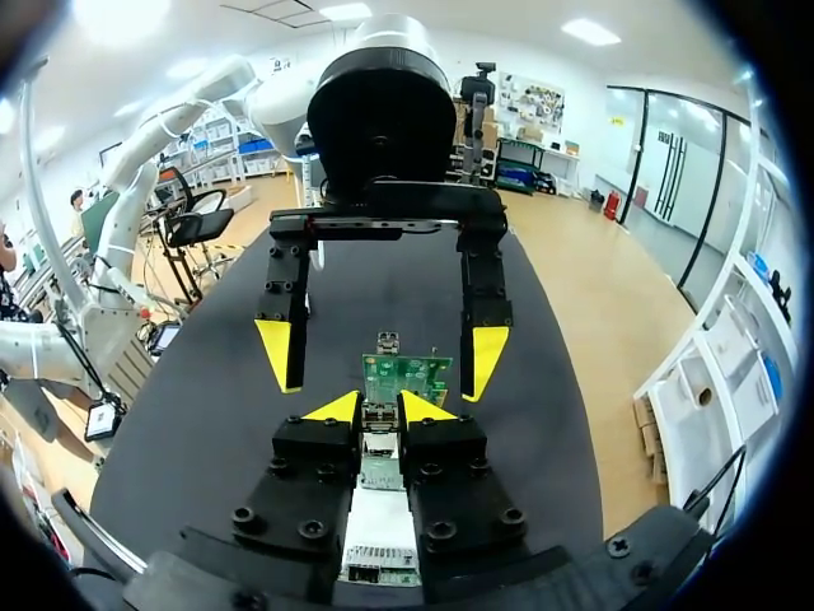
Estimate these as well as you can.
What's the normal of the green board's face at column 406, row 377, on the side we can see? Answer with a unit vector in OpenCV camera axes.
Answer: [0.00, 0.64, -0.76]
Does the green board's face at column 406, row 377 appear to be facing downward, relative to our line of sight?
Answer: Yes
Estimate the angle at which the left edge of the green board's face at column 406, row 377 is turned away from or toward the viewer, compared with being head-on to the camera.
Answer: 1 degree away
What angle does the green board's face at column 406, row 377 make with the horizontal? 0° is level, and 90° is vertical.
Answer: 88 degrees
